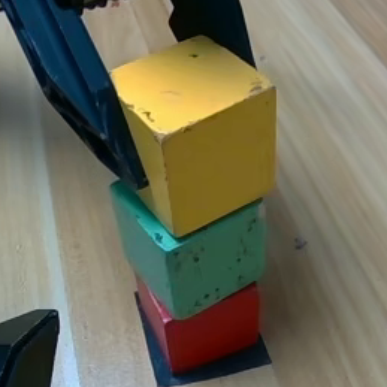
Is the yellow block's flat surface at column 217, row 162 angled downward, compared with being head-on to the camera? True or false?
True.
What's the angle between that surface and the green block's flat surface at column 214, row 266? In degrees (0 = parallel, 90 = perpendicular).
4°.
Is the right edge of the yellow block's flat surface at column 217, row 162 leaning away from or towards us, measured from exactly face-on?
Away.
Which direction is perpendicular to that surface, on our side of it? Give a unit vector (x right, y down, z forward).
(0.47, 0.44, -0.76)
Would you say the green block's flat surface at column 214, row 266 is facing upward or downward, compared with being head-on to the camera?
Down.
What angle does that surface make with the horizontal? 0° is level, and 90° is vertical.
86°.
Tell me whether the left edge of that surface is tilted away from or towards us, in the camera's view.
Towards.
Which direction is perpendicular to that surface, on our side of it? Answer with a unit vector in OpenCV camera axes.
(0.50, 0.49, -0.71)
